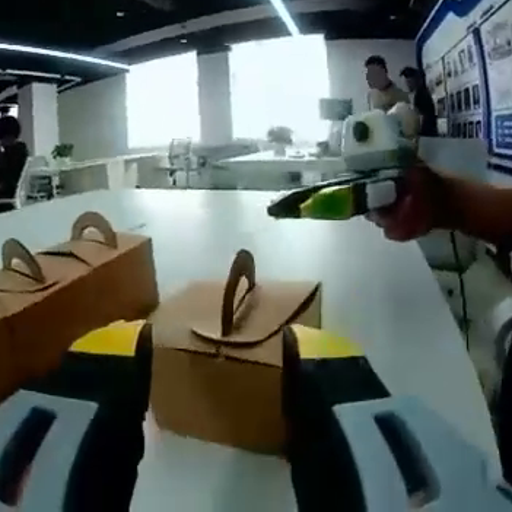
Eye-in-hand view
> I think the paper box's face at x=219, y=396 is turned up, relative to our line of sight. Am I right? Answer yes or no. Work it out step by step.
Normal (right, down, forward): (-0.22, 0.38, -0.90)
Result: no
